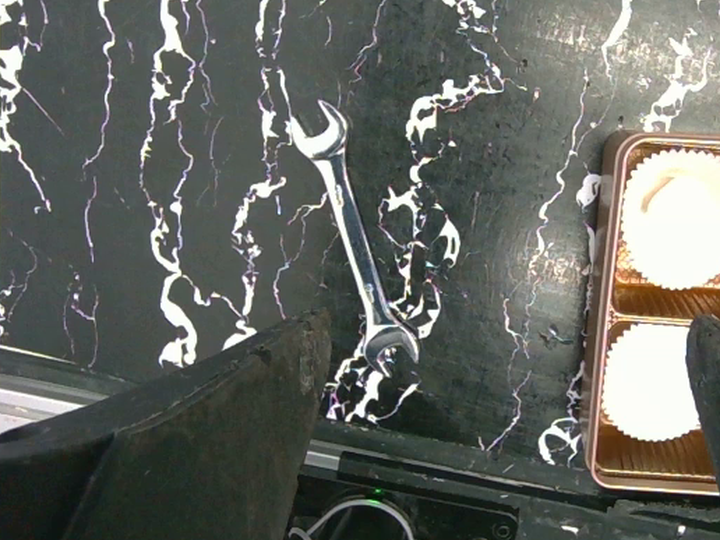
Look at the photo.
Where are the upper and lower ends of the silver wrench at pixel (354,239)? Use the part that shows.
(311,102) and (396,369)
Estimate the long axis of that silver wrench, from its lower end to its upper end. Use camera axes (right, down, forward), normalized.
x=-0.30, y=-0.94, z=-0.19
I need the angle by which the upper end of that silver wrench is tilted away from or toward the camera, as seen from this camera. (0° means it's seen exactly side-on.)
8° toward the camera
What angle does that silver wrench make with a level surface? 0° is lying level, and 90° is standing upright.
0°
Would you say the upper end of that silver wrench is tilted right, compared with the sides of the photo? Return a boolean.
False
